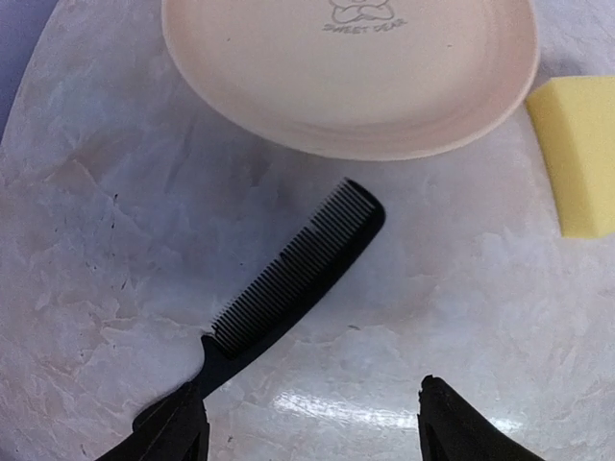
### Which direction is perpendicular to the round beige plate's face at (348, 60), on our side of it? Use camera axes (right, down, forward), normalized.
x=-0.03, y=-0.02, z=-1.00

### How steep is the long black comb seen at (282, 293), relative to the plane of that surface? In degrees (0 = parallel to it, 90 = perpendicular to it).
0 degrees

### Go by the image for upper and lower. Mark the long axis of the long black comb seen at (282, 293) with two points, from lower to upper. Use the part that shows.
(193, 390) and (370, 194)

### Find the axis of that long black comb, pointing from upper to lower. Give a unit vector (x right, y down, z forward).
x=-0.67, y=0.75, z=0.00

